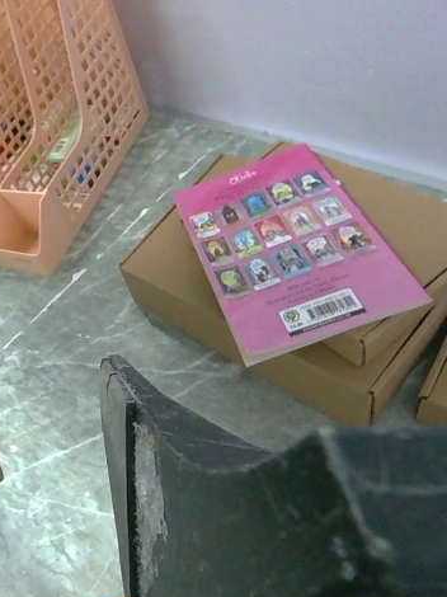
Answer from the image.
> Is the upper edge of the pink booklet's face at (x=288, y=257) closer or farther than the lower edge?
farther
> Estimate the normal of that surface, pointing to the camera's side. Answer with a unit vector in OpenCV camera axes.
x=-0.15, y=-0.57, z=-0.81
